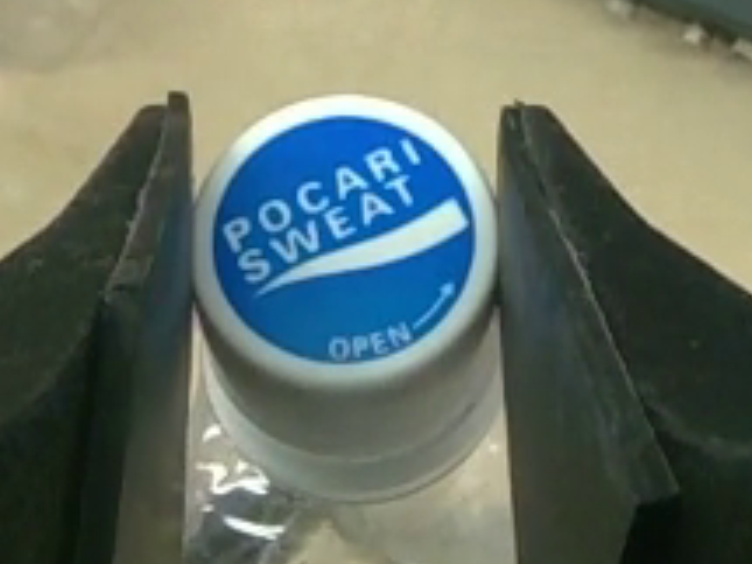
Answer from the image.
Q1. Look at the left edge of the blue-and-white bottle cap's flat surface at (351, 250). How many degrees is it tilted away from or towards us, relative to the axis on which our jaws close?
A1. Away from us by 1 deg.

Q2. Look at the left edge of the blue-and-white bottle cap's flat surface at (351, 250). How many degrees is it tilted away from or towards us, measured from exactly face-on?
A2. Away from us by 1 deg.

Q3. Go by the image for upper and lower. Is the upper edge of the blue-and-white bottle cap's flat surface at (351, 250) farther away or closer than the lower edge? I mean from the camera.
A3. Farther away.

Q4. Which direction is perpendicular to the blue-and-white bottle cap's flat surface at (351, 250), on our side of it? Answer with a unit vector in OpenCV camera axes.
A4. (-0.01, -0.51, -0.86)

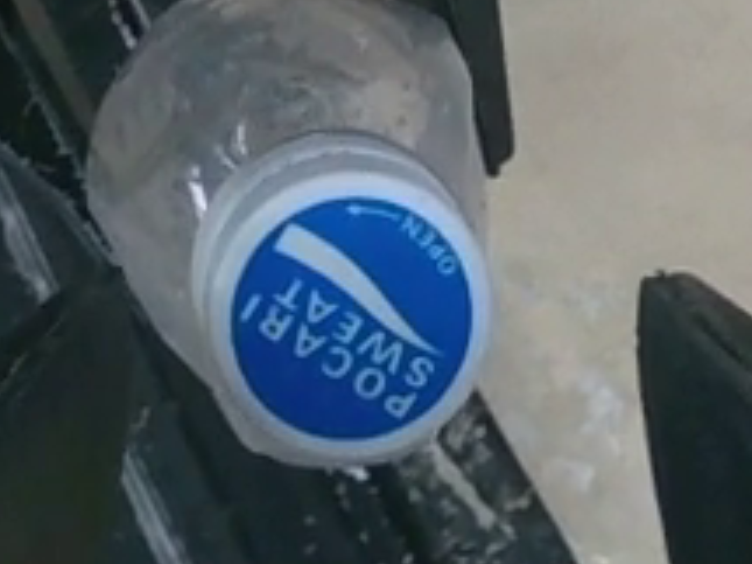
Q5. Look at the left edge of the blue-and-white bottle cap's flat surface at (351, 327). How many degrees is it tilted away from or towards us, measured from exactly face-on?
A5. Towards us by 4 deg.

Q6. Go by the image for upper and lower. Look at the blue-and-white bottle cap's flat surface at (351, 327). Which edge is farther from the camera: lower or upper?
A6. The lower edge.

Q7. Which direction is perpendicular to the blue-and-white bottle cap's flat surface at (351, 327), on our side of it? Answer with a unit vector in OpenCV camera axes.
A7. (0.08, 0.18, -0.98)

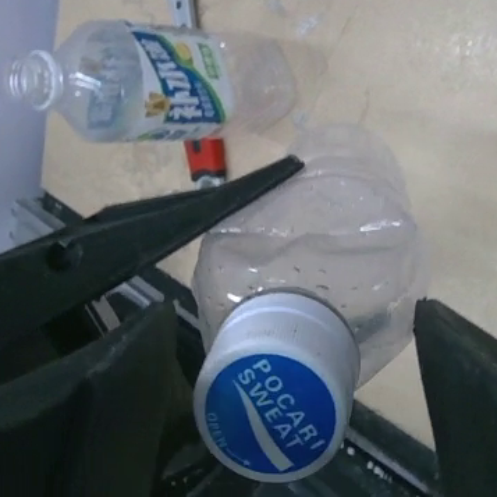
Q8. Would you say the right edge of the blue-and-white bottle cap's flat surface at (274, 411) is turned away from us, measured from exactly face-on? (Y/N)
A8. N

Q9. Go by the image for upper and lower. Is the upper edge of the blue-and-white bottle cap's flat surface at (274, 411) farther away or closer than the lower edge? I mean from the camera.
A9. Closer.

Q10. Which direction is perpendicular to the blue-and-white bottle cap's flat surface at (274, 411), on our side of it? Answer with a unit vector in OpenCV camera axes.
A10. (-0.23, 0.31, -0.92)

